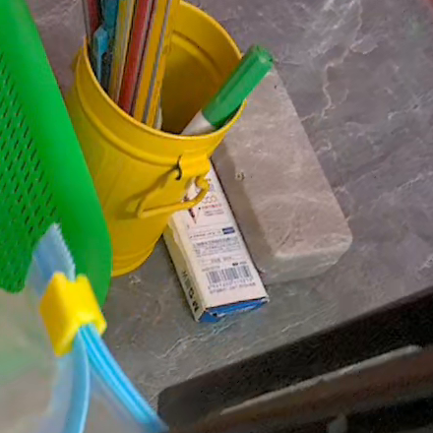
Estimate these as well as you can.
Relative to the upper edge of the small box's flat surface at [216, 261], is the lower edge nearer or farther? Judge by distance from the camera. Nearer.
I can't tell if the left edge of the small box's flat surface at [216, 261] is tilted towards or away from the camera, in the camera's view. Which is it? Towards the camera.
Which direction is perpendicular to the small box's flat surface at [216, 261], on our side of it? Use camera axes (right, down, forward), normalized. x=0.45, y=-0.57, z=-0.68
